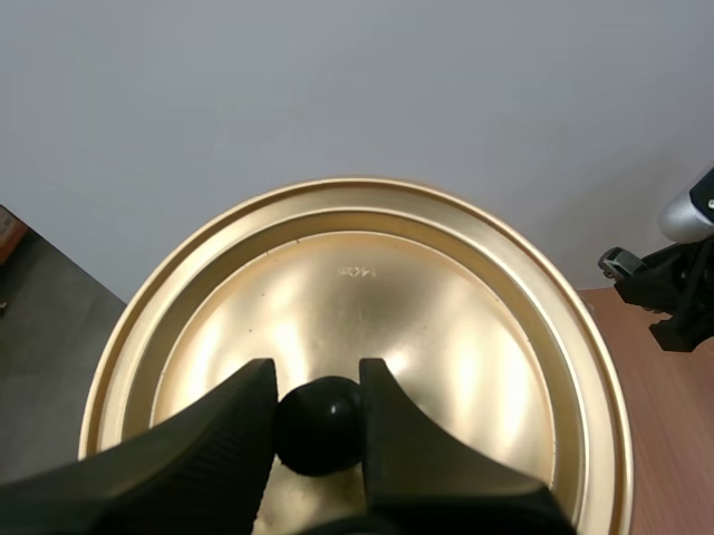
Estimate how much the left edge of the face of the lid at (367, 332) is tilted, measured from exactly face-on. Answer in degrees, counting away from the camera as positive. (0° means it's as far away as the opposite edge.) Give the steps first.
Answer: Normal (right, down, forward): x=-0.13, y=-0.32, z=-0.94
Result: 6
